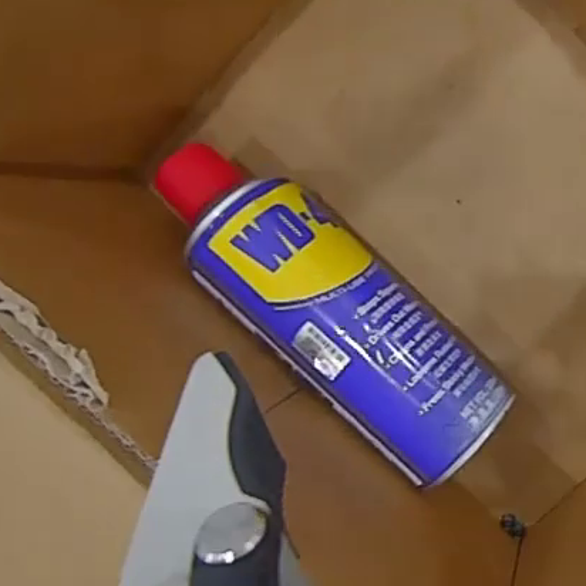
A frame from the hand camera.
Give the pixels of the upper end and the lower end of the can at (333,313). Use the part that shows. (174,154) and (473,453)
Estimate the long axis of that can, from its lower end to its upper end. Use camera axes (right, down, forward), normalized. (-0.66, -0.71, 0.23)
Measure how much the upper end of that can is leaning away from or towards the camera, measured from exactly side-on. away from the camera by 11°
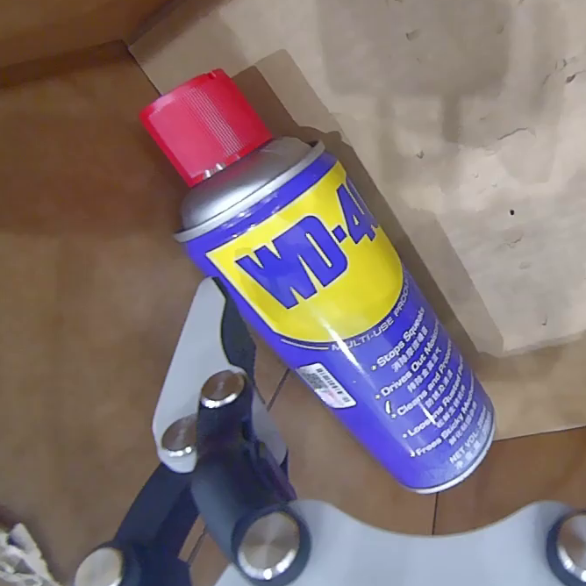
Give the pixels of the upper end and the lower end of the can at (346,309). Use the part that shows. (217,136) and (470,472)
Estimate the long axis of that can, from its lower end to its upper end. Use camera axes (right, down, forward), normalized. (-0.58, -0.75, -0.31)
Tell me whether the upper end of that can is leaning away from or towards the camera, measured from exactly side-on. towards the camera
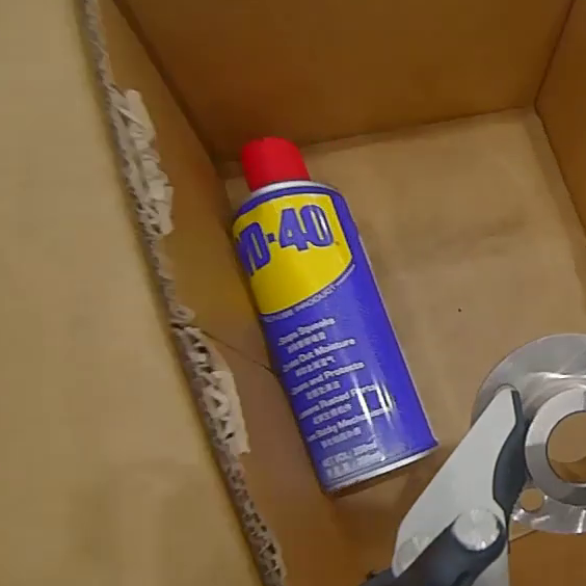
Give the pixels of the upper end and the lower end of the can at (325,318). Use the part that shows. (266,137) and (379,475)
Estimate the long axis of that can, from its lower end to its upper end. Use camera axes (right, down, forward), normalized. (-0.25, -0.91, 0.34)
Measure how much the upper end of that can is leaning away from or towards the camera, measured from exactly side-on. away from the camera by 19°
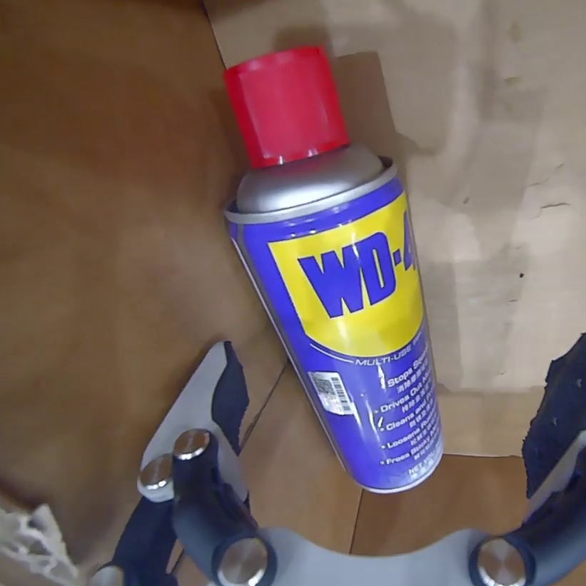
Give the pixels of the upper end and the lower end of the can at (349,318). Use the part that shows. (291,136) and (403,490)
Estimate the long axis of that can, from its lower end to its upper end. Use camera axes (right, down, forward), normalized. (-0.33, -0.86, -0.39)
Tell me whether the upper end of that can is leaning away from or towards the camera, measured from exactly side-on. towards the camera
